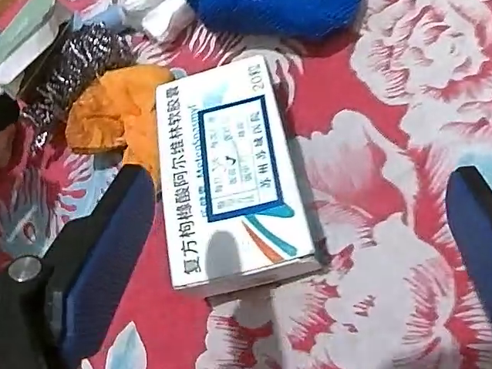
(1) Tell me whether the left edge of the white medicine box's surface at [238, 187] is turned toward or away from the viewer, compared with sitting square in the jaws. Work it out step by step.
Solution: Normal (right, down, forward): x=-0.29, y=-0.39, z=-0.87
Line between the fingertips: x=0.99, y=0.02, z=-0.12
Result: away
